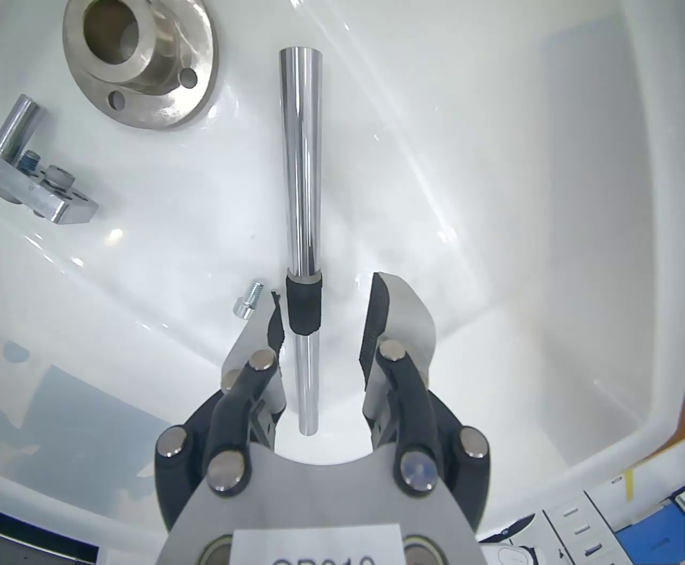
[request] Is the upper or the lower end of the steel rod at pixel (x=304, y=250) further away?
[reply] lower
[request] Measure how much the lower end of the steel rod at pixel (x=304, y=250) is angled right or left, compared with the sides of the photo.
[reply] right by 1°
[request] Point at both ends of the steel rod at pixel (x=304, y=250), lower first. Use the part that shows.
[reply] (x=307, y=435) and (x=301, y=46)
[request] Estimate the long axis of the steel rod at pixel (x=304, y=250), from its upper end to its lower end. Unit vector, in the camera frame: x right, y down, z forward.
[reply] [-0.06, 0.85, 0.52]
